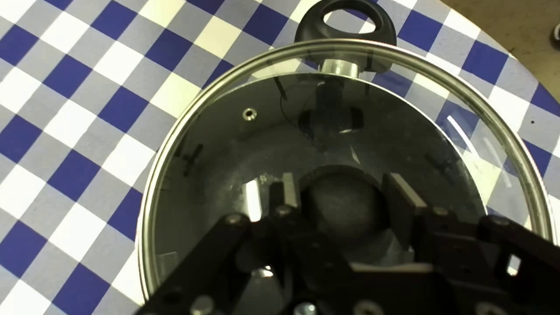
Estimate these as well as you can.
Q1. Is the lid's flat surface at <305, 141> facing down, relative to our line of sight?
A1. no

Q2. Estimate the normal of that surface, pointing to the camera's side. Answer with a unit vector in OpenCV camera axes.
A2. (-0.11, -0.22, -0.97)

